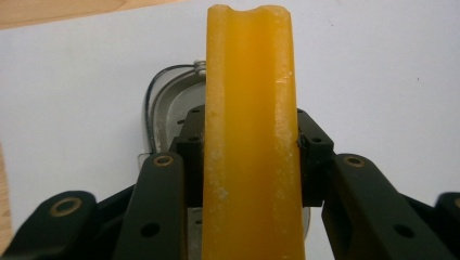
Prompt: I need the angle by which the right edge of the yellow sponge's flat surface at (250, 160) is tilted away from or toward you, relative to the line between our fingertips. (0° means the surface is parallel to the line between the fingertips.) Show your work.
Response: Normal (right, down, forward): x=0.02, y=-0.22, z=-0.98
Line between the fingertips: x=1.00, y=0.00, z=0.00
Result: Away by 1 degree

